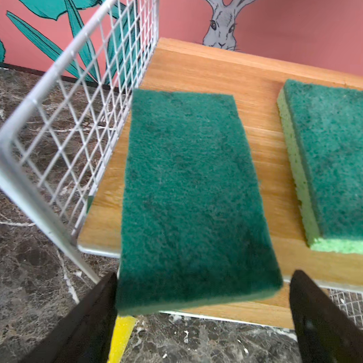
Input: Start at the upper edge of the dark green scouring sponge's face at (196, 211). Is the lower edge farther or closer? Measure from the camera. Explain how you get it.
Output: Normal (right, down, forward): x=0.04, y=-0.52, z=-0.85
Result: Closer.
